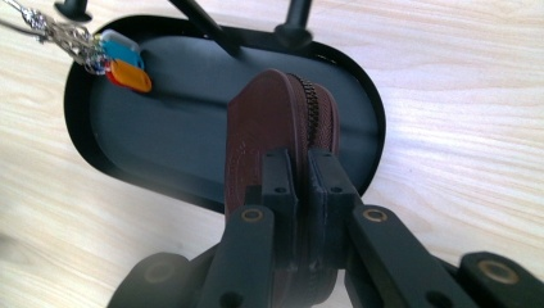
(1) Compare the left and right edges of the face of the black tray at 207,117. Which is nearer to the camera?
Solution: the right edge
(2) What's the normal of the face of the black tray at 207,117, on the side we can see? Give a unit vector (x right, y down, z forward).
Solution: (-0.22, -0.03, -0.97)
